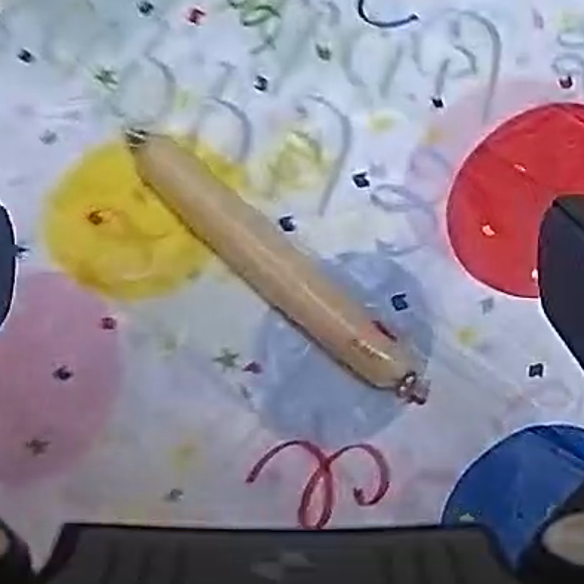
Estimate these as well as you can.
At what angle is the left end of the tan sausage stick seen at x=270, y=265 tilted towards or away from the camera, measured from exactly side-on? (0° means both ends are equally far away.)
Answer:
12° away from the camera
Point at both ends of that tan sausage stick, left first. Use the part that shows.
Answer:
x=130, y=133 and x=412, y=393
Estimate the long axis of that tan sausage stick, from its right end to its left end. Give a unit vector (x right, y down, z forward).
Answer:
x=-0.72, y=-0.67, z=0.16
